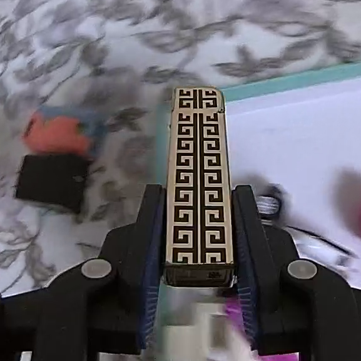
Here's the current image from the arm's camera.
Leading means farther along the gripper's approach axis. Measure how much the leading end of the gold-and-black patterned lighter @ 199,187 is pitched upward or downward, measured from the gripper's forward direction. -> Up by 23°
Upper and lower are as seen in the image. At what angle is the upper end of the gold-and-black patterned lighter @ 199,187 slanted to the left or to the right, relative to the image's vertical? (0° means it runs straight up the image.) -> Left by 1°
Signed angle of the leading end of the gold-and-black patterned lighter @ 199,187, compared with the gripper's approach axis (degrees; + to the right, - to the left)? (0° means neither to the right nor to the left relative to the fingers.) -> 0
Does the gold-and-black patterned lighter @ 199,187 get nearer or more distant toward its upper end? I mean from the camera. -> More distant
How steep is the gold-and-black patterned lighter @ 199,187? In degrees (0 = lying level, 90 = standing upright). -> 20°
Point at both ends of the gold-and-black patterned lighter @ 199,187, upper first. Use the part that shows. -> 197,87 and 200,287
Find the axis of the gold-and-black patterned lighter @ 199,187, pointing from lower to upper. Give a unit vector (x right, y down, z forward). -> [0.02, -0.77, 0.64]
